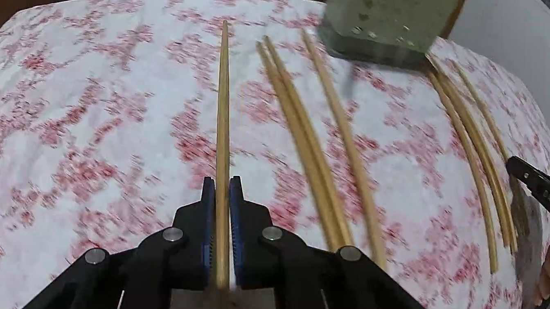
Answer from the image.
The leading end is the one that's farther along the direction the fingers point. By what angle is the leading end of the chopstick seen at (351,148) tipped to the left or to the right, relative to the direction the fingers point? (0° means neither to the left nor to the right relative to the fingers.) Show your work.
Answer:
Ends: upper (301,30); lower (381,270)
Axis, lower to upper (right, down, forward): x=-0.14, y=-0.86, z=0.50
Fingers: x=-0.21, y=-0.39, z=0.90
Result: to the left by 1 degree
